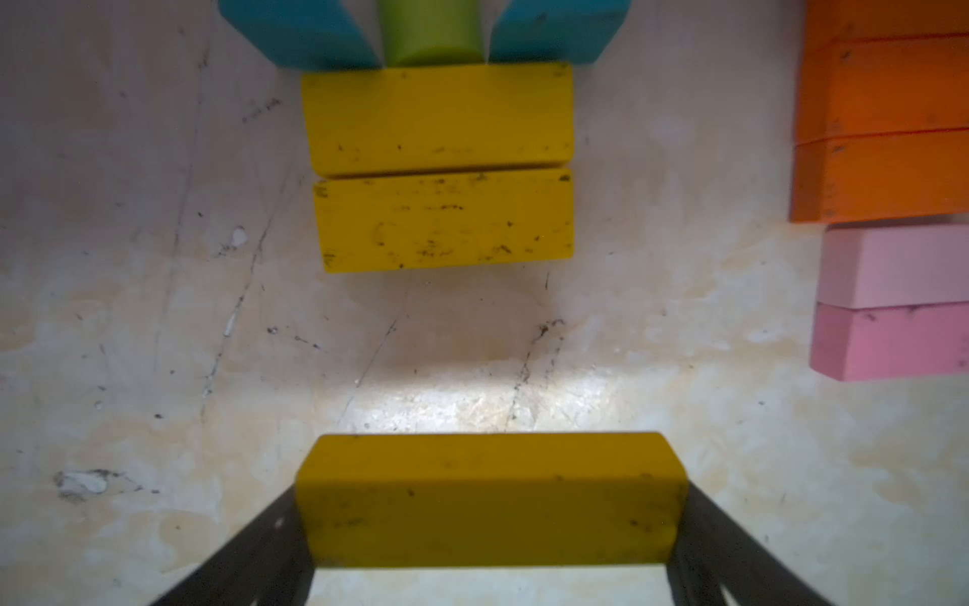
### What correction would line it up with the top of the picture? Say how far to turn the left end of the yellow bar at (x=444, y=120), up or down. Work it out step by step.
Ends: left (x=303, y=127); right (x=575, y=115)
Result: Turn it 2° up

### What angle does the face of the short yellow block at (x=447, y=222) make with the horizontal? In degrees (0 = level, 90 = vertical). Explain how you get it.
Normal (right, down, forward): (0.04, 0.16, -0.99)
Up: (0.04, 0.19, -0.98)
Result: 1°

